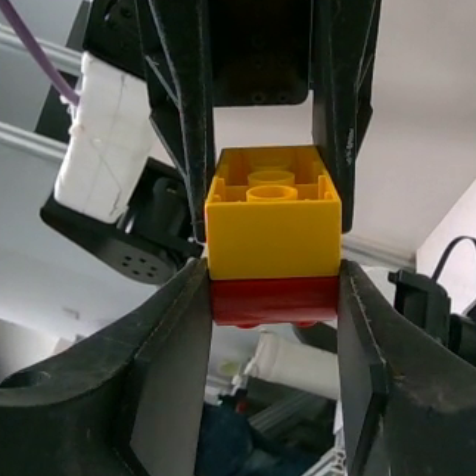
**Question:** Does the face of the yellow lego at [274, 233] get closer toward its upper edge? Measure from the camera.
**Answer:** yes

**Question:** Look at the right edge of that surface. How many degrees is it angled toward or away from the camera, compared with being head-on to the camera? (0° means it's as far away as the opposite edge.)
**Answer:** 0 deg

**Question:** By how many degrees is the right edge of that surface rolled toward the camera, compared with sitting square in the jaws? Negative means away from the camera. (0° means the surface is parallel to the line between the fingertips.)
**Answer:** -2

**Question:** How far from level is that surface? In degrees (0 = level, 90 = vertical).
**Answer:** 90 deg

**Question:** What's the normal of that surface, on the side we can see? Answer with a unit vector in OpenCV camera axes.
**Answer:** x=-0.06, y=0.30, z=-0.95

